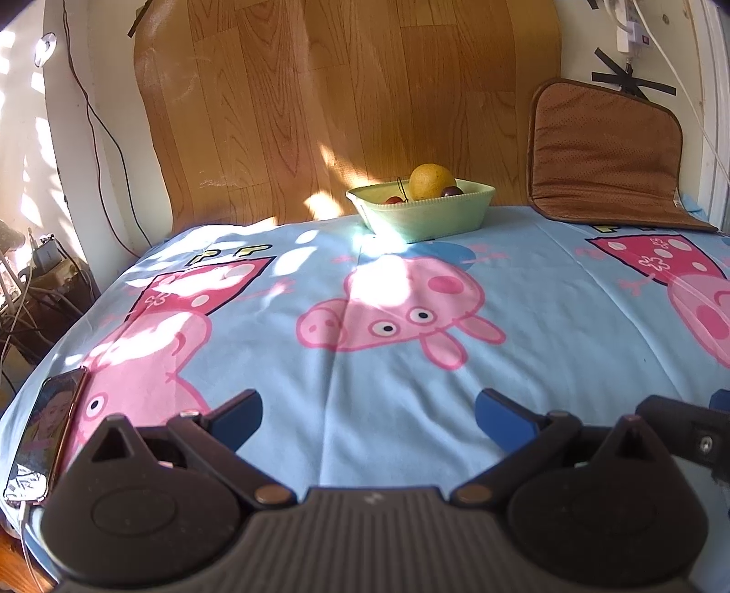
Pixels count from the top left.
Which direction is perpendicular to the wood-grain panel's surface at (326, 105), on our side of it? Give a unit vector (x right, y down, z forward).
x=-0.12, y=0.55, z=-0.83
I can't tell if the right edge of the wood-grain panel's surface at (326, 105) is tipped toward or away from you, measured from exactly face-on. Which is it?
toward
